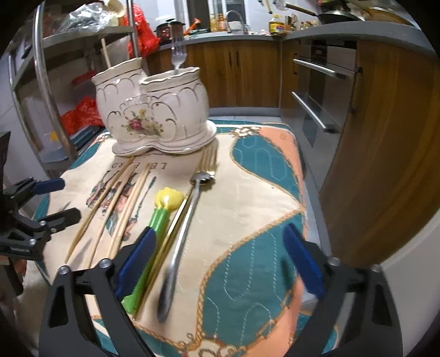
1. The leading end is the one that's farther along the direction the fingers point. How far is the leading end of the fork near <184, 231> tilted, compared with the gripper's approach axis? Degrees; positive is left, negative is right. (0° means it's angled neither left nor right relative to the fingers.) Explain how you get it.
Ends: upper <215, 139>; lower <158, 321>
Axis, lower to upper (right, down, forward): (0.16, -0.70, 0.70)
Fingers: (0.00, -0.24, 0.97)
Result: -11
